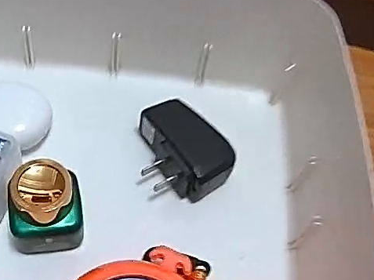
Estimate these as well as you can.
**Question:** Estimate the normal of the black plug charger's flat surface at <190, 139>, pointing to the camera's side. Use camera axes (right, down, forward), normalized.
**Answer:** (0.16, -0.61, -0.77)

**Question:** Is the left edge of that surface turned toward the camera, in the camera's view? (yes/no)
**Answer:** Yes.

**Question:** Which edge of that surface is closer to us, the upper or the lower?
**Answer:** Lower.

